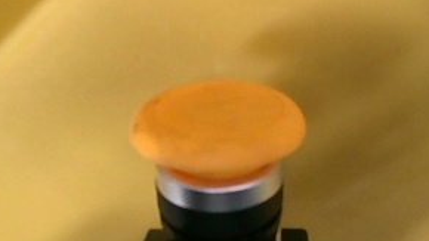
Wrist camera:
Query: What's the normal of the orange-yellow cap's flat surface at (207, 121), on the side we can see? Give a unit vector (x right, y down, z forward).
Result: x=0.03, y=-0.81, z=-0.59
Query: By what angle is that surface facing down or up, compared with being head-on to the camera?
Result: up by 54 degrees
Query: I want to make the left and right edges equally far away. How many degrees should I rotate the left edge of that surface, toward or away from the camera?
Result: turn it away from the camera by 3 degrees
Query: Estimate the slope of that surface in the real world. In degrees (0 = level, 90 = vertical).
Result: 81 degrees
